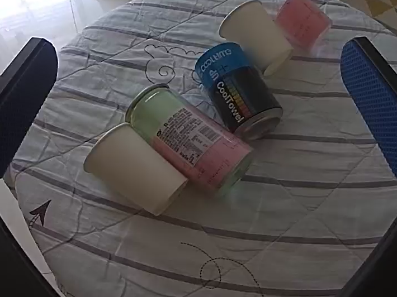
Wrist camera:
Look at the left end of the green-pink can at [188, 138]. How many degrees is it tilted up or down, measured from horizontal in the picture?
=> 39° up
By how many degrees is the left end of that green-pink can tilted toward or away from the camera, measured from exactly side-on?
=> 20° away from the camera
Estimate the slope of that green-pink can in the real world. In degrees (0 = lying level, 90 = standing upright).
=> 0°
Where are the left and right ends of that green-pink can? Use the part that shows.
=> [138, 95] and [241, 177]
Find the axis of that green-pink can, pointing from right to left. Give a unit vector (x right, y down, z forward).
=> x=-0.73, y=-0.62, z=0.29
